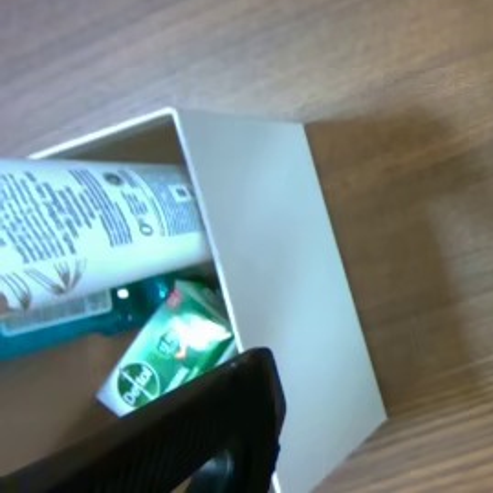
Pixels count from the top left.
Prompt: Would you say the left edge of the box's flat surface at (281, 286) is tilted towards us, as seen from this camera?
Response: yes

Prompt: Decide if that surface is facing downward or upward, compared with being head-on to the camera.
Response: up

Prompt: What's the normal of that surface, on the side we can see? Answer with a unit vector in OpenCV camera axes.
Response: x=0.78, y=-0.25, z=-0.57

